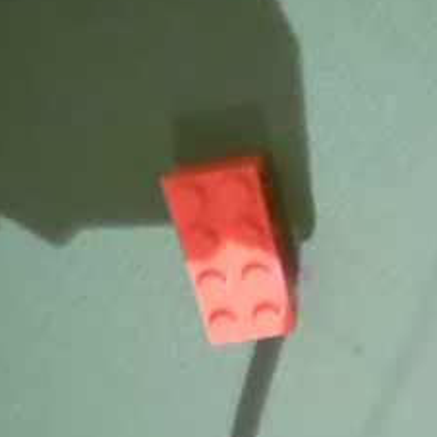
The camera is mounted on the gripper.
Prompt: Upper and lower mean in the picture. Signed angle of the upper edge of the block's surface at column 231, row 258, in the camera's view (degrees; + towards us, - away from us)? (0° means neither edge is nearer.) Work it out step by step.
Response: Normal (right, down, forward): x=-0.14, y=0.25, z=-0.96
Result: 18

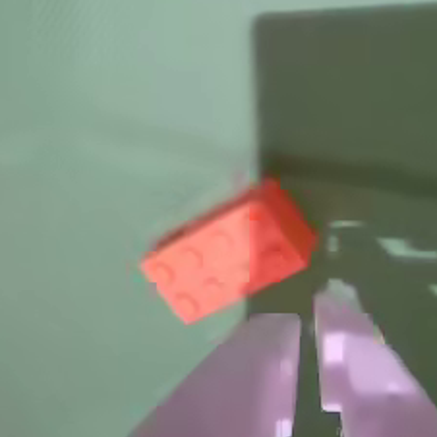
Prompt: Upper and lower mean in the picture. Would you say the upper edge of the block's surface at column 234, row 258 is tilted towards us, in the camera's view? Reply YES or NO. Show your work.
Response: Normal (right, down, forward): x=-0.33, y=0.43, z=-0.84
Result: YES

